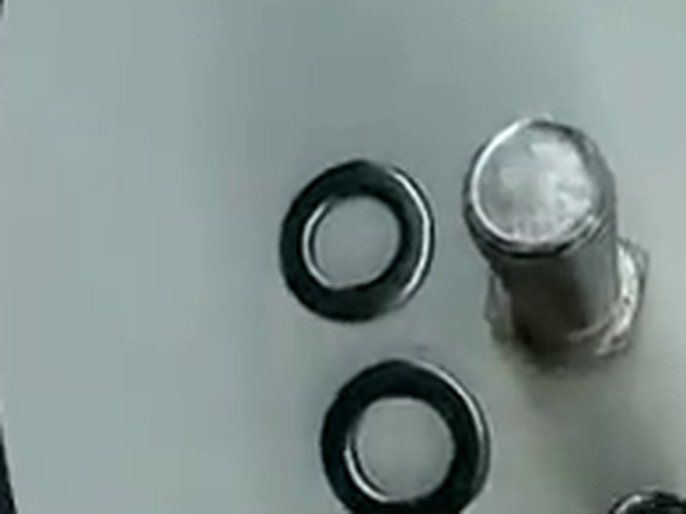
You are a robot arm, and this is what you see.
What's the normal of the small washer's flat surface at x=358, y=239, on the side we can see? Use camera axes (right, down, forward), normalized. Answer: [-0.36, -0.26, -0.90]
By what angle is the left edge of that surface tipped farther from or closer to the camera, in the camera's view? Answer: farther by 21 deg
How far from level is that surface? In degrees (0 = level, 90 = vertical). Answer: 1 deg
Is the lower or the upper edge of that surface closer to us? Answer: lower
